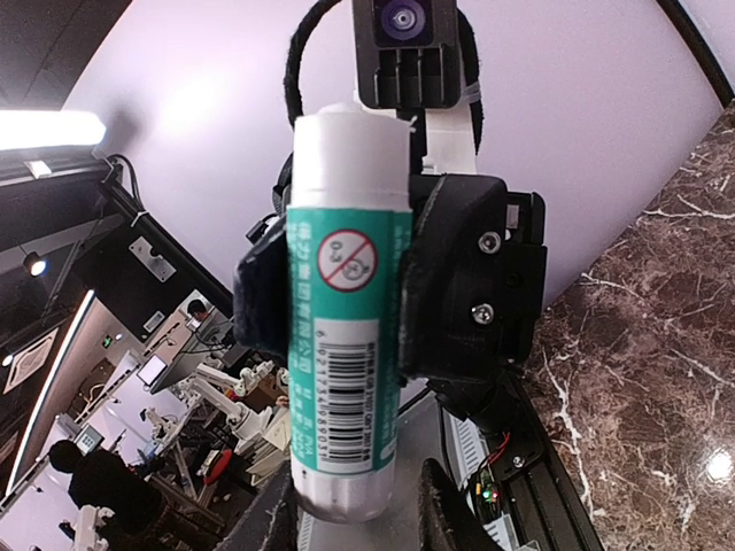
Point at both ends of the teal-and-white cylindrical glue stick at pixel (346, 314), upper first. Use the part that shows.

(353, 106) and (340, 522)

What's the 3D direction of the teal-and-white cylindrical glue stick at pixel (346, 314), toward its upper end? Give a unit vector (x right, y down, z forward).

(0.04, -0.98, -0.18)

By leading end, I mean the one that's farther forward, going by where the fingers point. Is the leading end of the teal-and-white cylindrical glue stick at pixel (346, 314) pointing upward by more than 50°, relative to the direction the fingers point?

Yes.

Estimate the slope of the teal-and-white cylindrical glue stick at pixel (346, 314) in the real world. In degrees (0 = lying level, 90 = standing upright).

42°.

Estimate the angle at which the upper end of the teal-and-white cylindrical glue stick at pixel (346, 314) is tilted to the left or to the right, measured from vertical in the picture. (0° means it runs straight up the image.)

2° right.

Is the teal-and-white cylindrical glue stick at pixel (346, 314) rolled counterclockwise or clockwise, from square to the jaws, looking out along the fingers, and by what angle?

3° CW.

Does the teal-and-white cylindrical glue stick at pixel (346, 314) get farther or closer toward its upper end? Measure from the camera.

Closer.

